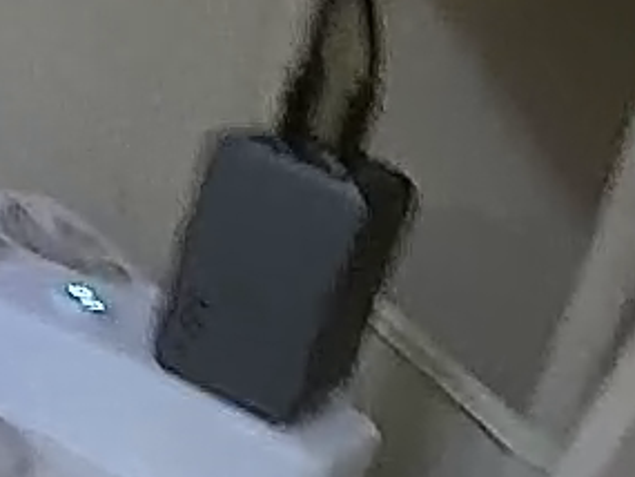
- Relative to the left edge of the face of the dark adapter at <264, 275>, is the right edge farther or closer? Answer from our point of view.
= closer
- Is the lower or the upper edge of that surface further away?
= lower
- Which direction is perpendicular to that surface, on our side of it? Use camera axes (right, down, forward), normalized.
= [-0.32, 0.18, -0.93]
